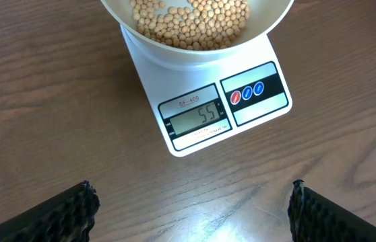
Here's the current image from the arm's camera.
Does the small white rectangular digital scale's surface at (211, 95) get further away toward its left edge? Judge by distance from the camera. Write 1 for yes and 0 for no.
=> 0
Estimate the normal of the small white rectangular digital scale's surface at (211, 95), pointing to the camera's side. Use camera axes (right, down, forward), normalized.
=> [0.08, 0.00, -1.00]
